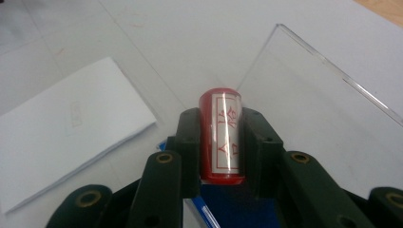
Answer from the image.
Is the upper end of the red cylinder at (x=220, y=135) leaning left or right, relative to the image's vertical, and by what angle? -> 2 deg left.
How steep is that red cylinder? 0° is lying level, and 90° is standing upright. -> 8 deg.
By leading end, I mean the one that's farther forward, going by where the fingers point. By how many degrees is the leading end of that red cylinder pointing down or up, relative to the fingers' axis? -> 52 deg up.
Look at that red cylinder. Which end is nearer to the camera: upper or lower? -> Lower.
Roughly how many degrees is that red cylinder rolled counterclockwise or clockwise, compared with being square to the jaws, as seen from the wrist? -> 0 deg.
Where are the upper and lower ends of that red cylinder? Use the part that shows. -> (x=218, y=88) and (x=221, y=183)
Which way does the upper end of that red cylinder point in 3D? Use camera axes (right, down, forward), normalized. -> (0.00, -0.94, 0.34)
